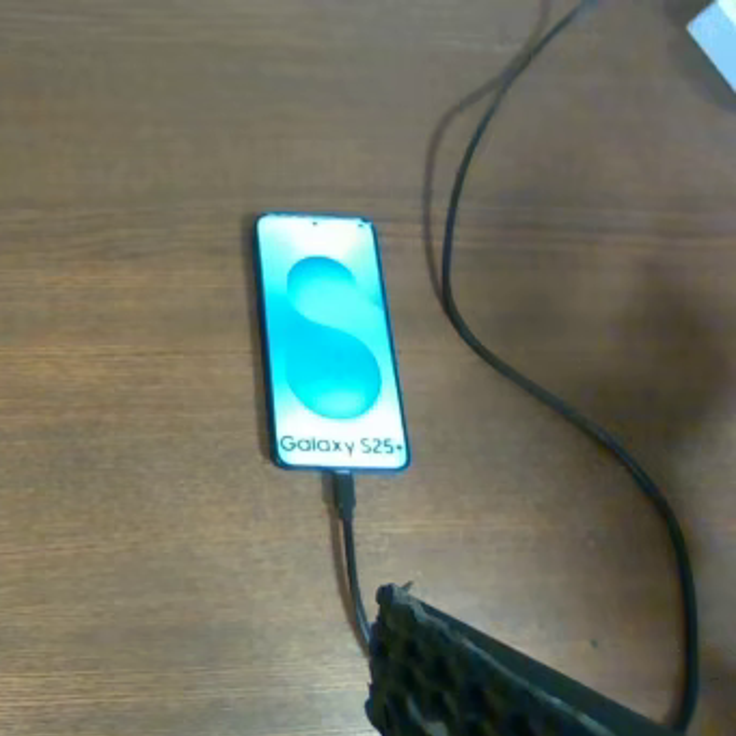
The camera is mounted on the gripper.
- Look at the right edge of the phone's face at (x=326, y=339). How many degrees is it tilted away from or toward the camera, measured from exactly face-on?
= away by 25°
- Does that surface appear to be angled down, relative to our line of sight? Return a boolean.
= false
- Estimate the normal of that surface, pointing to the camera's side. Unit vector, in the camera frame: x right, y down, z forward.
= [0.44, -0.37, -0.82]
